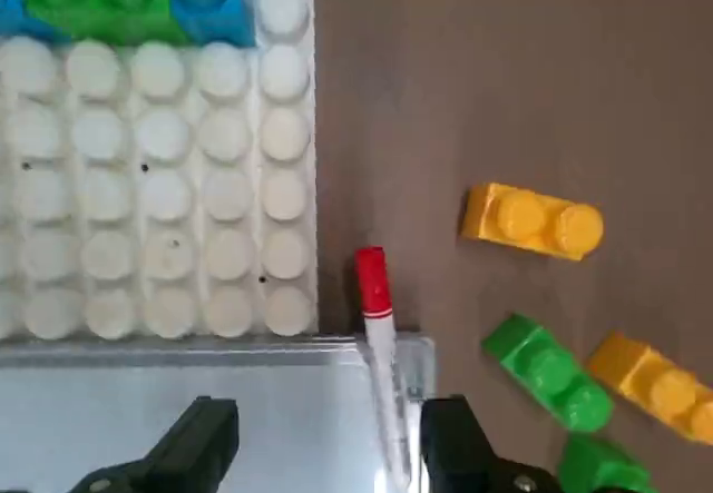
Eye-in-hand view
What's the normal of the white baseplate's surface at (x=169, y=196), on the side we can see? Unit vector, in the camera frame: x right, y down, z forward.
(0.04, 0.06, -1.00)
